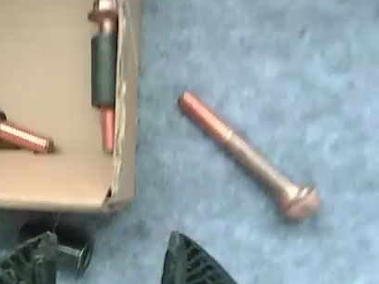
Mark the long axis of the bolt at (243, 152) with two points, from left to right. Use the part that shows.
(181, 95) and (311, 214)
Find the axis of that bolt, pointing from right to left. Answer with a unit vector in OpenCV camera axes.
[-0.69, -0.69, 0.23]
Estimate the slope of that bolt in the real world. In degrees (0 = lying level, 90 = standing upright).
6 deg
